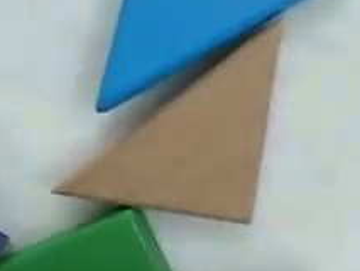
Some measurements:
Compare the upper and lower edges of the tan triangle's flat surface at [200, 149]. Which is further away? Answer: lower
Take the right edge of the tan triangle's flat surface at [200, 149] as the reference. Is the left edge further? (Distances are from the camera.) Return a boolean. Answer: true
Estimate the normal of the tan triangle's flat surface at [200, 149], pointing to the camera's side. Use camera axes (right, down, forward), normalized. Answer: [-0.18, 0.15, -0.97]
